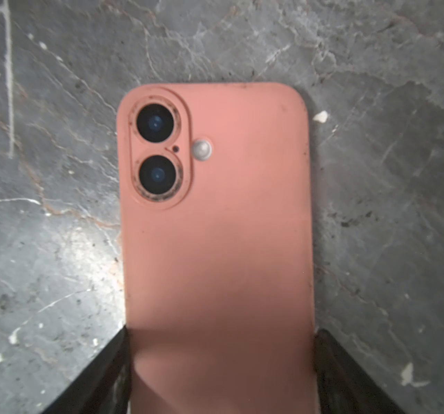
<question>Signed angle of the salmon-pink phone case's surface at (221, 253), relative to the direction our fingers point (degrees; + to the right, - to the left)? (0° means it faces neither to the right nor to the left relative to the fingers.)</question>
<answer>1</answer>
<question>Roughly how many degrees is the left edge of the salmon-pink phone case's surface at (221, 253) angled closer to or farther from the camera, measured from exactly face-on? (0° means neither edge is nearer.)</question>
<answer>closer to the camera by 1 deg</answer>
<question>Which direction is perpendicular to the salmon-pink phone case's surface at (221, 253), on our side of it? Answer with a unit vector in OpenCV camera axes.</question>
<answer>[0.02, 0.00, -1.00]</answer>
